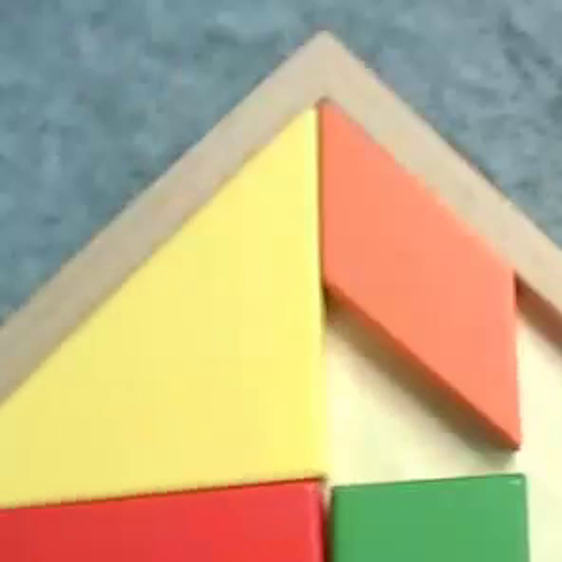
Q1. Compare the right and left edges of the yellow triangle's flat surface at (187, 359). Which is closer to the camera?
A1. Right.

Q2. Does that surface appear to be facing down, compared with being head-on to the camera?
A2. Nope.

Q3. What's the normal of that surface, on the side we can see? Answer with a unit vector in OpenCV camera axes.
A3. (-0.18, -0.28, -0.94)

